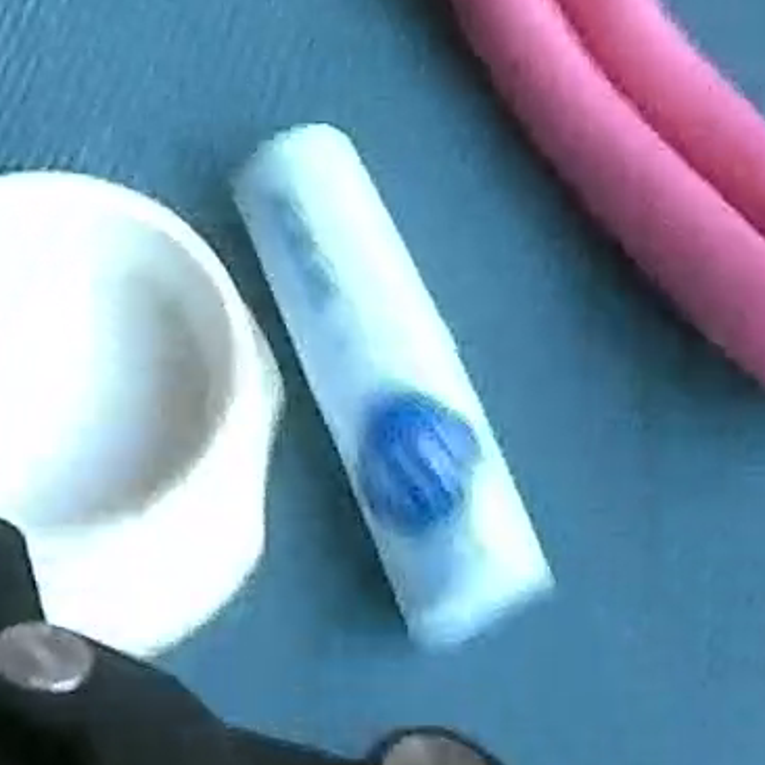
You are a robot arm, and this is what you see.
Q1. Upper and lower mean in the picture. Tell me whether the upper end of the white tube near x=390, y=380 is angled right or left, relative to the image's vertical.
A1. Left

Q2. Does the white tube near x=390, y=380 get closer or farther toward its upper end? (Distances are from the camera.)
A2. Farther

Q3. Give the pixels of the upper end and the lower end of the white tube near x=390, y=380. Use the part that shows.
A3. x=278, y=133 and x=489, y=631

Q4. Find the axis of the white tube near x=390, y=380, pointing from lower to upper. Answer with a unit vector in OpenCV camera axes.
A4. [-0.39, -0.87, 0.29]

